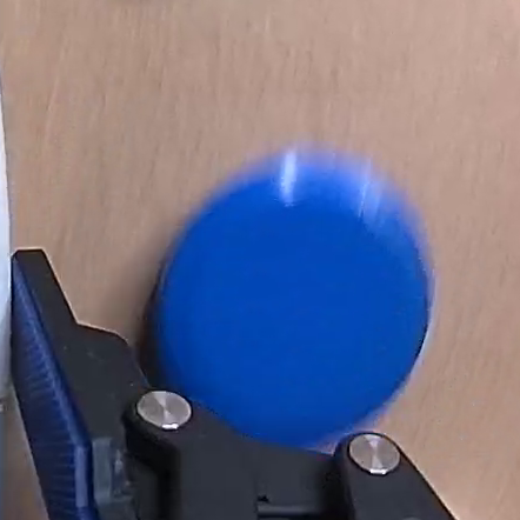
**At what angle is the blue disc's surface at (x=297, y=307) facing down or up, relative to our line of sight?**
5° down

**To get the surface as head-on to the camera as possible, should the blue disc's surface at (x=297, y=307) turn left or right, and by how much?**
turn it 15° left

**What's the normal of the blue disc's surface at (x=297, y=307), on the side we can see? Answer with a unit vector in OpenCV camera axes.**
[0.20, 0.01, -0.98]

